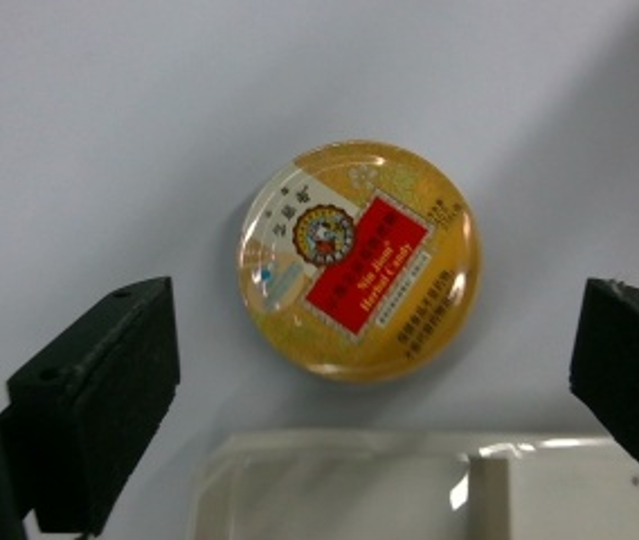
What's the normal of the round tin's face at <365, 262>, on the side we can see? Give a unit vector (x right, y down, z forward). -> [-0.06, -0.14, -0.99]
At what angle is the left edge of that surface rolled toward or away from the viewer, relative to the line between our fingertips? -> 2° away.
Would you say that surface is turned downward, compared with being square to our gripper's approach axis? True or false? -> False.
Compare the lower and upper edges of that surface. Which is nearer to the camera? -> Lower.
